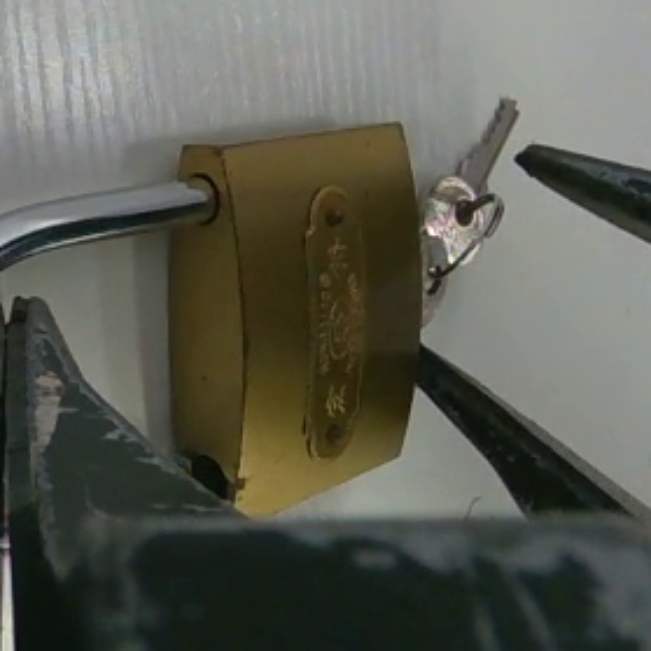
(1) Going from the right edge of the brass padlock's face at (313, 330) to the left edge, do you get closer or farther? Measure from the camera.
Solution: Closer.
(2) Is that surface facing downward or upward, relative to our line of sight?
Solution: Down.
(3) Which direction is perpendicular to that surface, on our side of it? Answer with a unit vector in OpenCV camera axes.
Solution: (0.75, 0.14, -0.64)
